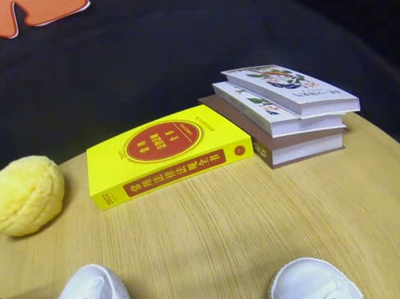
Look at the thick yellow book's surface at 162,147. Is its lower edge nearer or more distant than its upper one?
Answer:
nearer
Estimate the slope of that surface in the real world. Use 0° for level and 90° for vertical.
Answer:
1 degree
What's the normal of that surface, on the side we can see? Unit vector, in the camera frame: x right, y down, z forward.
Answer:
(-0.25, -0.81, -0.53)
